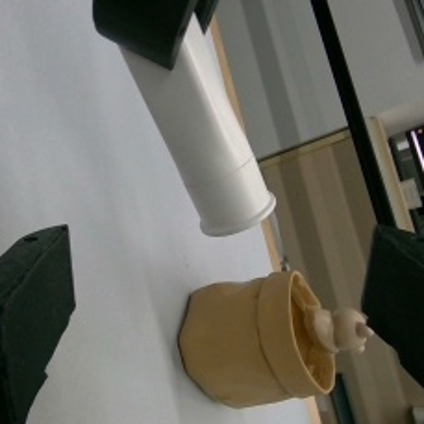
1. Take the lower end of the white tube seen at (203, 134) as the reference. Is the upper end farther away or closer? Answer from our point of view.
closer
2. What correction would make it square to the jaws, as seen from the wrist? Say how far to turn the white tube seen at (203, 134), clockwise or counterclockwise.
turn it 25 deg clockwise
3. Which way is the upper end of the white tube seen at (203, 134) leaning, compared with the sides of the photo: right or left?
left
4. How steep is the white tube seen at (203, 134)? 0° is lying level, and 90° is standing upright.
3 deg
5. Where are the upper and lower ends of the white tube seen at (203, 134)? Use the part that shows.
(158, 31) and (244, 229)
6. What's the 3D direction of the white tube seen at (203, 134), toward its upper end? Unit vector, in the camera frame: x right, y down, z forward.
x=-0.38, y=-0.85, z=-0.36
